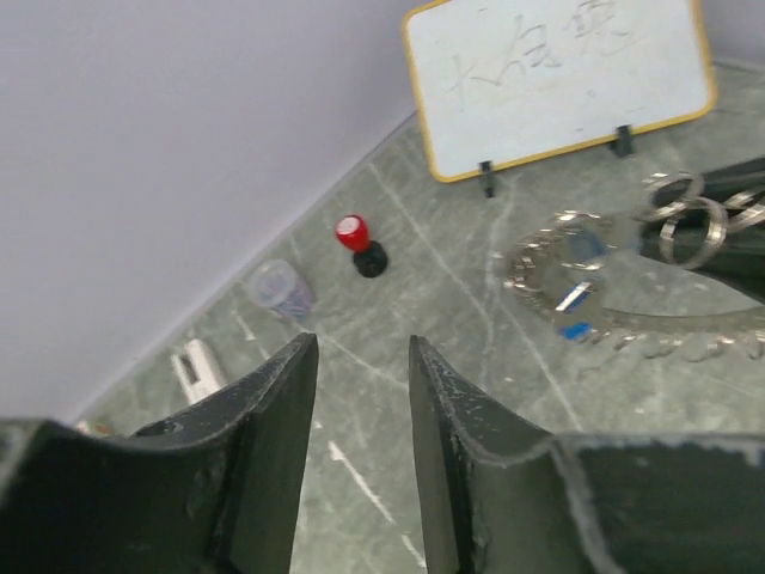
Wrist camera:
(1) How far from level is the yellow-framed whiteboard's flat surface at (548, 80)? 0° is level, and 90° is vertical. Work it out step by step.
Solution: Normal (right, down, forward): [-0.28, 0.04, -0.96]
Up: [-0.35, -0.52, -0.78]
Result: 34 degrees
